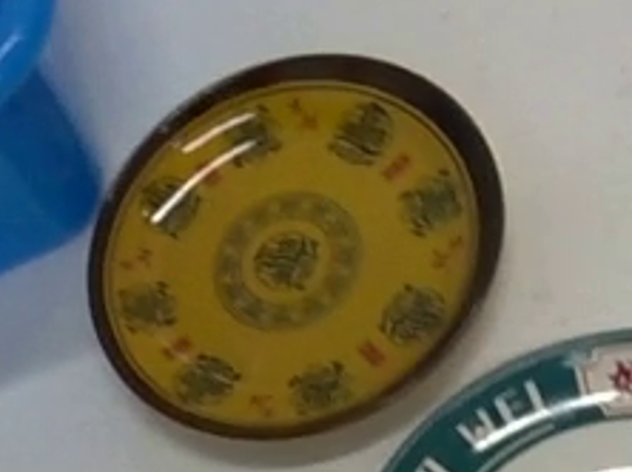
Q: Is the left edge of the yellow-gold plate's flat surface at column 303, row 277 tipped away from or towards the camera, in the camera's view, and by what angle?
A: 16 deg away from the camera
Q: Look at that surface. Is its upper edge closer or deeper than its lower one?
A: Deeper
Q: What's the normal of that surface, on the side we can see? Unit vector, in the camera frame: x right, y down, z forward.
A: x=-0.23, y=-0.47, z=-0.85
